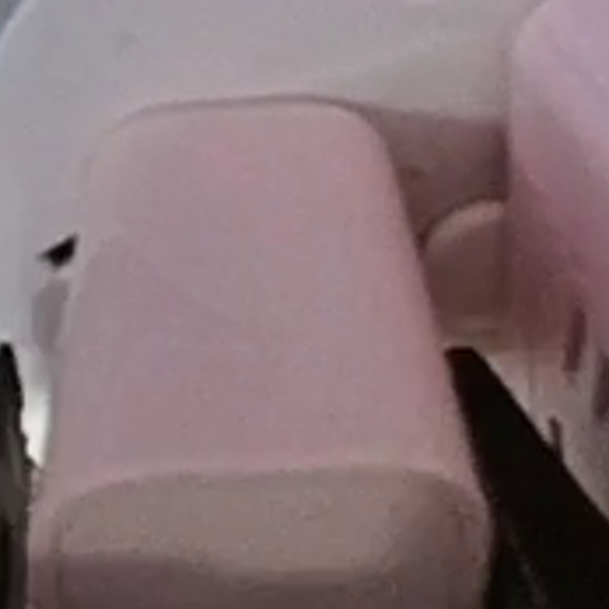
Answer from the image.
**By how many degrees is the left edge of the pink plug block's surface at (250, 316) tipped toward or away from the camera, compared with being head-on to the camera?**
3° away from the camera

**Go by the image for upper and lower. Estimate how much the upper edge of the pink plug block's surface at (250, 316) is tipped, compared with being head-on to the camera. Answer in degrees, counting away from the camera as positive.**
51

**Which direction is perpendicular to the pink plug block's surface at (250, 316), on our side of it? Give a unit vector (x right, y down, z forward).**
x=-0.01, y=-0.78, z=-0.63

